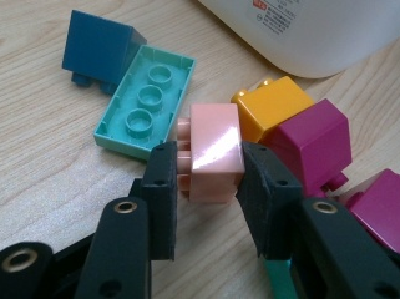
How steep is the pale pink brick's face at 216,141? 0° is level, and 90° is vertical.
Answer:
5 degrees
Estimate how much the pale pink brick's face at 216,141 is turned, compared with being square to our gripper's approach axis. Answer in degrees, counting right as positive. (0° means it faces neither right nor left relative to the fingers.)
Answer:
4
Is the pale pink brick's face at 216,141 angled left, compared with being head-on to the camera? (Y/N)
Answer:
N
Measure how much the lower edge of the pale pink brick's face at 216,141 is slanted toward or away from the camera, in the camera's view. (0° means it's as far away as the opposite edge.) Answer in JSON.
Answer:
{"direction": "toward", "degrees": 28}
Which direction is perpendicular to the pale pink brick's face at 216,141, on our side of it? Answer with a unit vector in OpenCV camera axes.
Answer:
[0.11, -0.44, -0.89]
